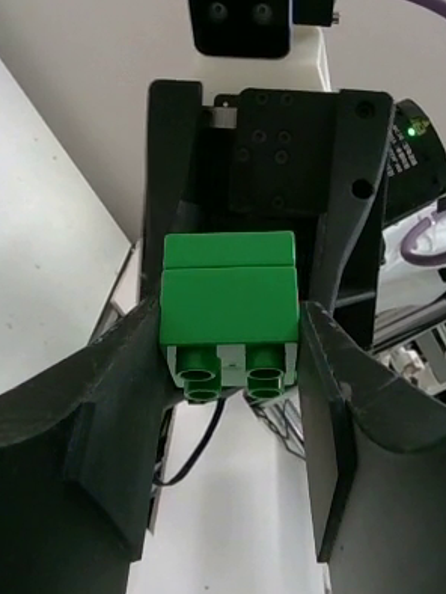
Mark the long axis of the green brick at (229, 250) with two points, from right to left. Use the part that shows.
(293, 247) and (164, 254)
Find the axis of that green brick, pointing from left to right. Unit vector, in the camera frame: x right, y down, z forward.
[1.00, -0.05, -0.05]
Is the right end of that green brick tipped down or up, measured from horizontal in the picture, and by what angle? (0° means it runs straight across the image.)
3° up.
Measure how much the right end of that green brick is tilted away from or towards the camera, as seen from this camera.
2° towards.
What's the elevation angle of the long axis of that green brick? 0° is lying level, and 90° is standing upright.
63°.
